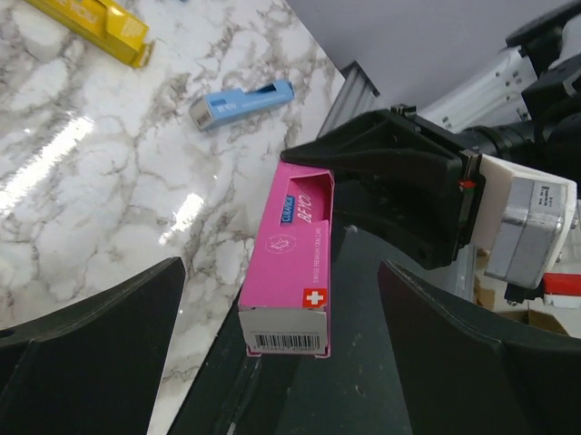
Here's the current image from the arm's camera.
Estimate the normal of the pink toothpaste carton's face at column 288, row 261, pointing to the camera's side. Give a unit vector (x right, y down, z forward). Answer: (-0.12, -0.84, -0.53)
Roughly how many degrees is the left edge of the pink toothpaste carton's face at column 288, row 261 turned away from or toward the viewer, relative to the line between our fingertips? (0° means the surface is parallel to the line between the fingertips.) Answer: Away by 6°.
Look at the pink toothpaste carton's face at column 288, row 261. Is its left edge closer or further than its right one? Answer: Further.
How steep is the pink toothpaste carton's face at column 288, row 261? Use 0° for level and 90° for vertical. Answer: 61°.
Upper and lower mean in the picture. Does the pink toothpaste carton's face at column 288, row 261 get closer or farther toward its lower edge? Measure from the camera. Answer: Closer.
